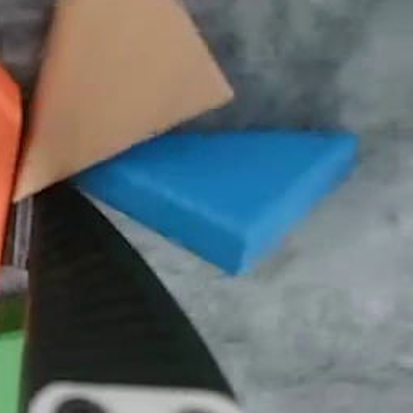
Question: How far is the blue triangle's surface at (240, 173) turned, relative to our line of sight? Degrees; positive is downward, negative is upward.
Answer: -53

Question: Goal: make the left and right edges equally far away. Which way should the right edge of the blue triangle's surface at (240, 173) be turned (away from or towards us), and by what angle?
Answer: Turn it towards us by 8 deg

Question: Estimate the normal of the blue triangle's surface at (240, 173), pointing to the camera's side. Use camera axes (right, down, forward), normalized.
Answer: x=0.06, y=-0.77, z=-0.63

